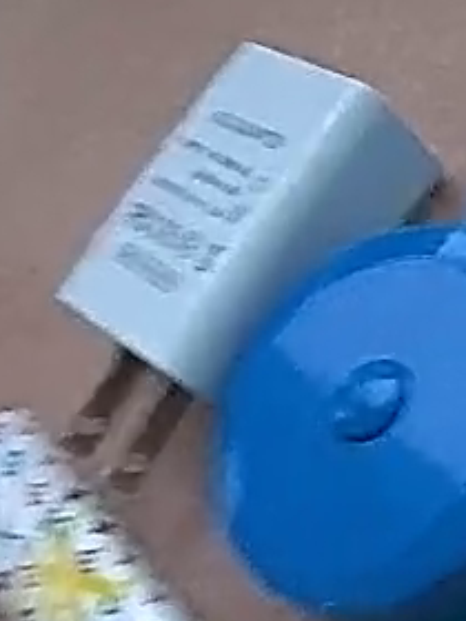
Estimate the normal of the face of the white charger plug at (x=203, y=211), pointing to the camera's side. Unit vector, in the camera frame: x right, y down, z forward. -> x=-0.58, y=-0.46, z=-0.67
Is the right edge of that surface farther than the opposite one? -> Nope.
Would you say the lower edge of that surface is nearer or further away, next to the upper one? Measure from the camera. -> Nearer.
